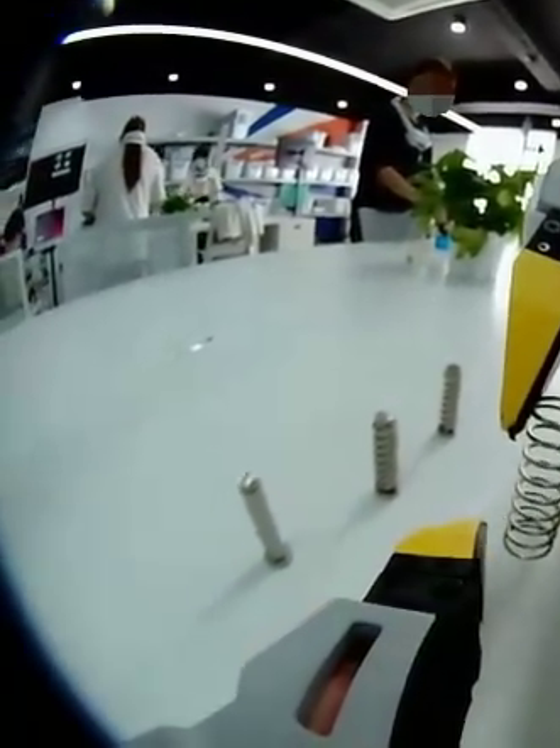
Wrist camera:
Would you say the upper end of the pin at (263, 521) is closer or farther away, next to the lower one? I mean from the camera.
closer

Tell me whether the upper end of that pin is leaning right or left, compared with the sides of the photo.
left

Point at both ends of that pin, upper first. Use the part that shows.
(247, 474) and (282, 566)

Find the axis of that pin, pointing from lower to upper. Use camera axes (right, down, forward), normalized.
x=-0.07, y=-0.89, z=-0.45

